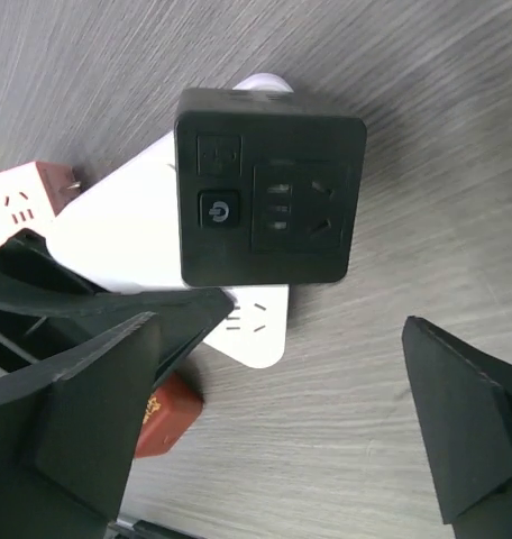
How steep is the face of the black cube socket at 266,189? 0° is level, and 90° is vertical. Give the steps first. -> Normal (right, down, forward): [0.07, 0.41, -0.91]
Up: [-0.68, 0.32, -0.66]
Result: 47°
